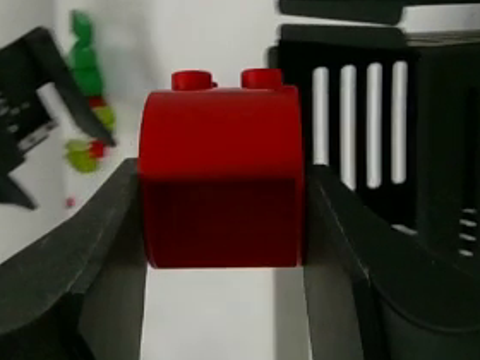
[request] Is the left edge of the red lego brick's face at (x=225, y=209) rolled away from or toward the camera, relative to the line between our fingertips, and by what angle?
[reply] 0°
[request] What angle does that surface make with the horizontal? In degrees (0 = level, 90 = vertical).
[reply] 64°
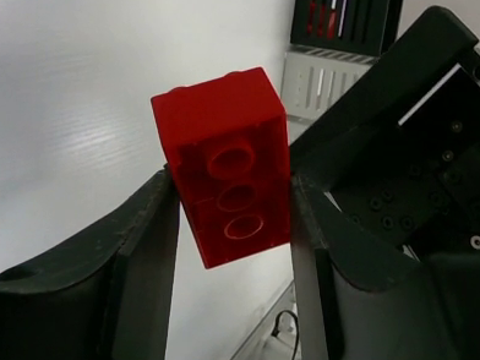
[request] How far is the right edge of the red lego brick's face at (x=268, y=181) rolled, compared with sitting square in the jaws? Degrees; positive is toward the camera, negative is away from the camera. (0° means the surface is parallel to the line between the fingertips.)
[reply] -17
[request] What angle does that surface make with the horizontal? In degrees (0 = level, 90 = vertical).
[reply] 46°
